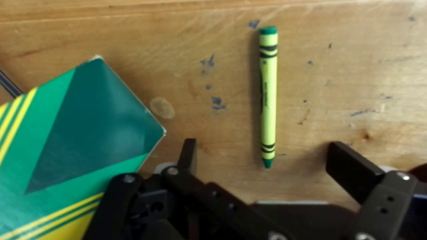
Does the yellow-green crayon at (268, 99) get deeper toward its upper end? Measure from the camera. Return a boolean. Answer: False
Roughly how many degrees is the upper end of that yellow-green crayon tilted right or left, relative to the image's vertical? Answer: 1 degree right
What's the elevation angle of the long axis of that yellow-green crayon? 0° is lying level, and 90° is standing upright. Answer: 1 degree
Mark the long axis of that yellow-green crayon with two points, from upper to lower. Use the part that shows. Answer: (269, 26) and (267, 168)
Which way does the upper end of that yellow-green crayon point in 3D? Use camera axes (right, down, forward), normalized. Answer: x=-0.10, y=-0.86, z=-0.50
